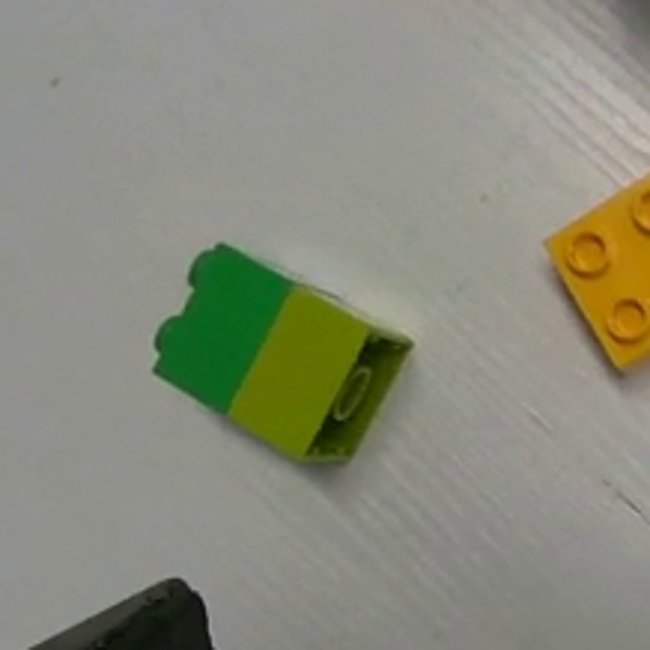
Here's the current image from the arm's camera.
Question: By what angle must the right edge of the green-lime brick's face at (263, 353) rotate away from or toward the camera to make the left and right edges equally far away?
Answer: turn it 24° away from the camera

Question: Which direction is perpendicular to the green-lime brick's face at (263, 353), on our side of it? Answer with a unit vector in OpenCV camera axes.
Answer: x=-0.37, y=-0.11, z=-0.92

